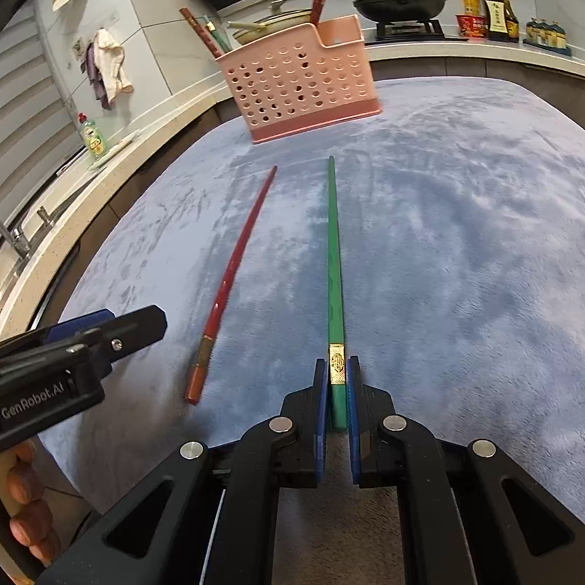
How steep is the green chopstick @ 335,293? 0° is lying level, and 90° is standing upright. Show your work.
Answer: Ends: lower 339,430; upper 331,156
Axis, upper to lower (right, down, forward): x=-0.07, y=0.78, z=-0.63
Up: x=-0.37, y=-0.59, z=-0.71
Result: 1°
